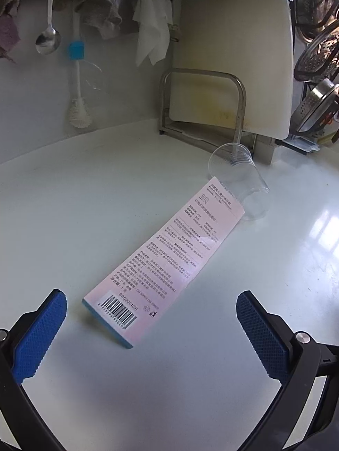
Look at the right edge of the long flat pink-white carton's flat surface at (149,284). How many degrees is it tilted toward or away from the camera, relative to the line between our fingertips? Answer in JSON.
{"direction": "away", "degrees": 10}
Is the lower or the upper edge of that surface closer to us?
The lower edge.
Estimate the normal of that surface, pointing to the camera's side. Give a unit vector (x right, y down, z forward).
x=0.26, y=-0.57, z=-0.78
